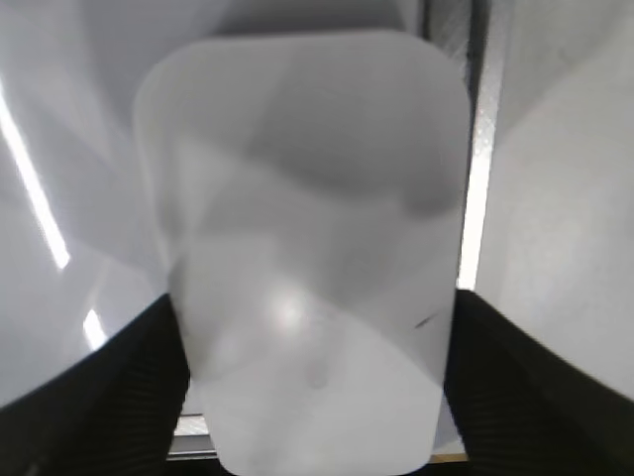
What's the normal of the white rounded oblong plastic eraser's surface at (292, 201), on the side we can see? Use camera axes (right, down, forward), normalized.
[-0.02, 0.46, -0.89]
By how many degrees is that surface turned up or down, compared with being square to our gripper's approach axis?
down by 1°
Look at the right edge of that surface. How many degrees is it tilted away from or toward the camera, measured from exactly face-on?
toward by 4°
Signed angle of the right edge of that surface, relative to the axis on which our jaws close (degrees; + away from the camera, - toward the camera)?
-3
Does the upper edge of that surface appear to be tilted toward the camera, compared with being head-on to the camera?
yep
